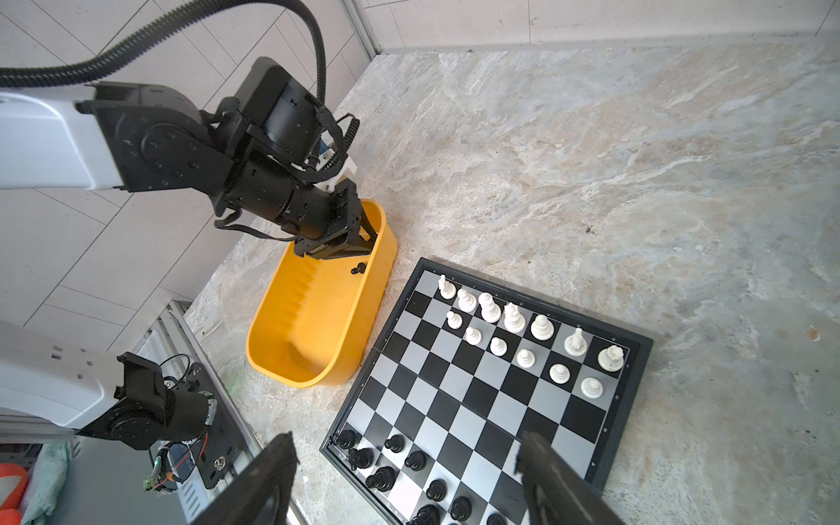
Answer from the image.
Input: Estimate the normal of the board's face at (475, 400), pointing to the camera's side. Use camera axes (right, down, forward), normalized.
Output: x=-0.37, y=-0.47, z=-0.80
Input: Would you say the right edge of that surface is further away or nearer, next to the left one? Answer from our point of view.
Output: Nearer
